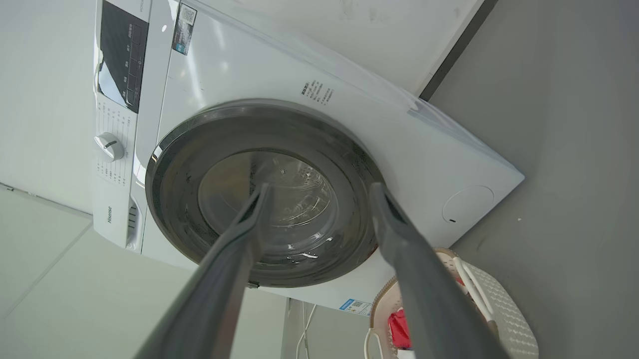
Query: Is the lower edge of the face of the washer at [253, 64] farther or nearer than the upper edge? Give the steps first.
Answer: Normal (right, down, forward): x=0.00, y=0.56, z=-0.83
Result: Farther
